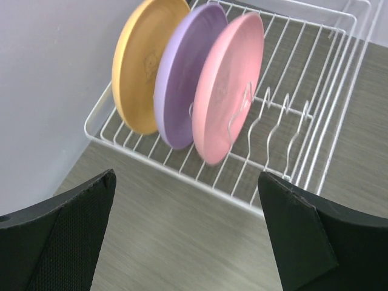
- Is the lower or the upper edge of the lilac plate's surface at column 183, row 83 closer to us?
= Upper.
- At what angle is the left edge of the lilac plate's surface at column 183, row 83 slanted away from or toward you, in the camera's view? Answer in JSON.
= {"direction": "toward", "degrees": 65}
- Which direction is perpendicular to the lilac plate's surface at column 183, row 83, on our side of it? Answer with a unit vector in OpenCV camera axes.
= [0.90, 0.29, -0.31]
